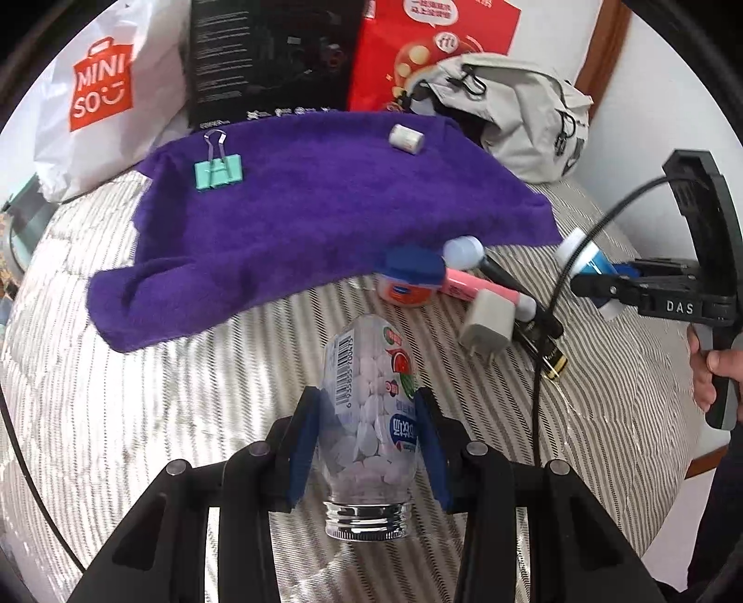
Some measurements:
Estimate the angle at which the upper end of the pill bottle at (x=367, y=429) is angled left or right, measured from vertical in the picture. 2° right
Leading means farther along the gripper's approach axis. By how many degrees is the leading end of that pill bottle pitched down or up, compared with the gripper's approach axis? 49° up
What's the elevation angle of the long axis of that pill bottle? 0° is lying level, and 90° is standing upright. 7°
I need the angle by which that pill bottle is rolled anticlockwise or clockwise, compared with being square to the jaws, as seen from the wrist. 2° clockwise
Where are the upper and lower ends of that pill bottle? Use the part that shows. (x=371, y=315) and (x=364, y=541)
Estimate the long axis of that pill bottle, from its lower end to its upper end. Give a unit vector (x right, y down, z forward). x=0.02, y=-0.87, z=0.49
